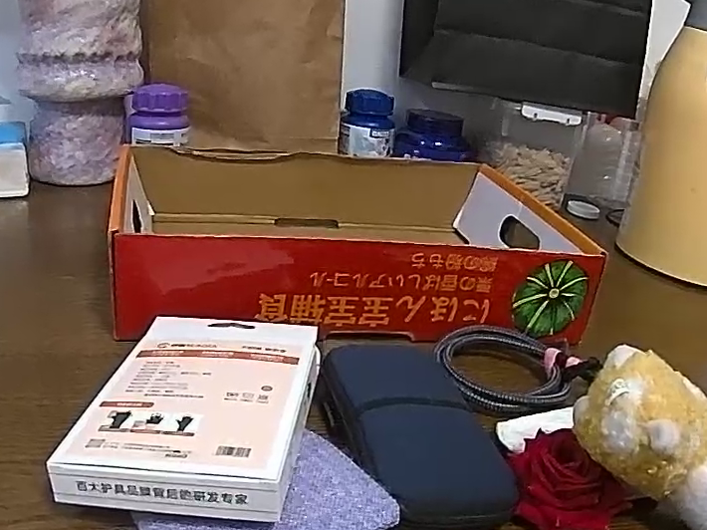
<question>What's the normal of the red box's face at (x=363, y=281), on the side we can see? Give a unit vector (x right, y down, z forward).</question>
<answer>[0.23, 0.42, -0.88]</answer>
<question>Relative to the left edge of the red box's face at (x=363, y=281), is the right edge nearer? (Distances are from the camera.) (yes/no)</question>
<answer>no</answer>
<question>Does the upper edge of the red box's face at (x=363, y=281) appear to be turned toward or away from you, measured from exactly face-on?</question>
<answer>toward</answer>
